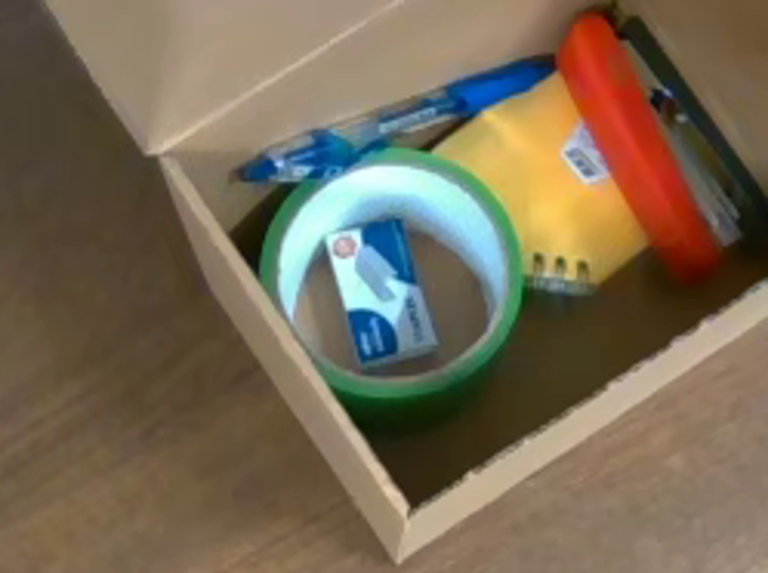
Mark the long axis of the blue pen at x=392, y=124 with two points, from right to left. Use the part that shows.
x=552, y=63 and x=241, y=182
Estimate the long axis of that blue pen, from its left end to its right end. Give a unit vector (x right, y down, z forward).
(0.77, -0.35, 0.53)
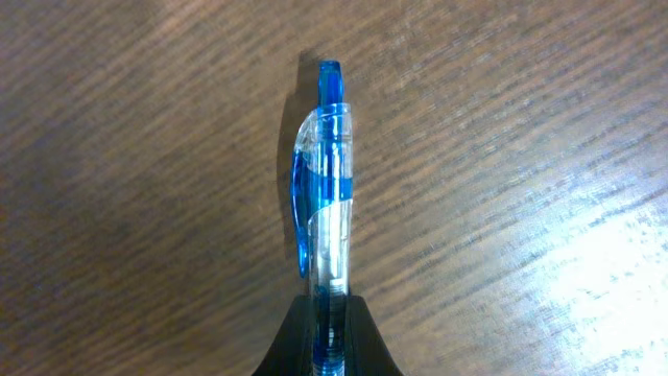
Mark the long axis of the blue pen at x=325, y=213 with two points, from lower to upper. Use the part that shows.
x=326, y=375 and x=323, y=61
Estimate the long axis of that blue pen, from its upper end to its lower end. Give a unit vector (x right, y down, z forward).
(0.01, 1.00, 0.08)
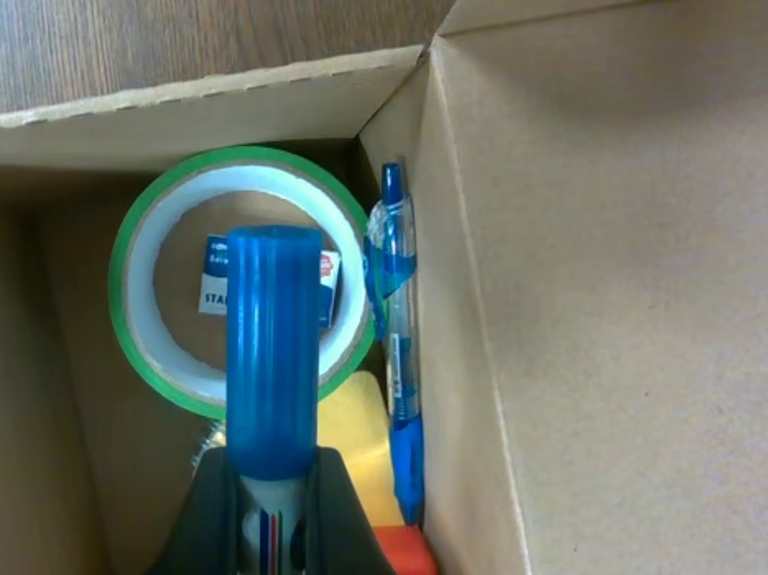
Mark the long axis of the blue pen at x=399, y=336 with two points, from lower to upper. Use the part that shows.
x=413, y=523 and x=385, y=163
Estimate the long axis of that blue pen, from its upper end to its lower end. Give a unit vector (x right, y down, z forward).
(0.08, 0.89, 0.45)
